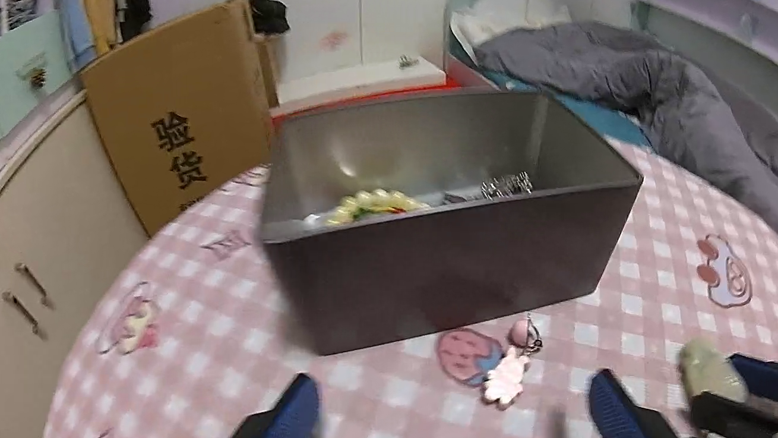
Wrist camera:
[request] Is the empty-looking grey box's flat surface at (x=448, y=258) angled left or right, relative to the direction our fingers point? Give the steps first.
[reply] Normal (right, down, forward): x=0.16, y=0.62, z=-0.77
Fingers: x=0.16, y=-0.11, z=0.98
Result: right
